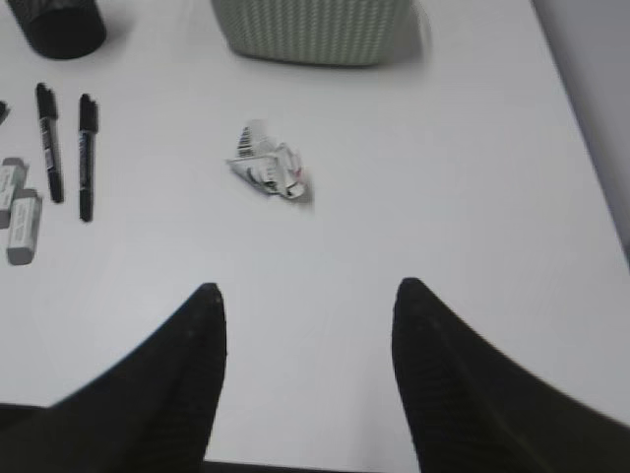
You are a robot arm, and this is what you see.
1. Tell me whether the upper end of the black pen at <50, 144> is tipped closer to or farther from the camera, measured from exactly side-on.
farther
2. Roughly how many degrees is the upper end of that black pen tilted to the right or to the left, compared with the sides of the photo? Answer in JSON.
{"direction": "left", "degrees": 6}
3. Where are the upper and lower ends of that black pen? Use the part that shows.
<44, 83> and <57, 202>
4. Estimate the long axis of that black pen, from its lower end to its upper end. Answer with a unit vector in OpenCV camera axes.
x=-0.34, y=-0.82, z=0.46
